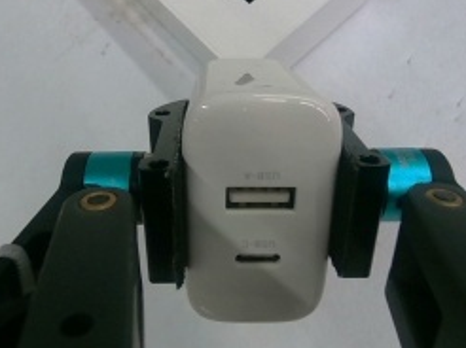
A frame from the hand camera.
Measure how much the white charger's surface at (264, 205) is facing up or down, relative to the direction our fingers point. 0°
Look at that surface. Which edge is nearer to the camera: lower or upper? upper
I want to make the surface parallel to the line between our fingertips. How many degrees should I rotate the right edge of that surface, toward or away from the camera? turn it away from the camera by 1°
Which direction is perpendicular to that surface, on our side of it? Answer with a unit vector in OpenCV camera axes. (0.03, 0.35, -0.94)
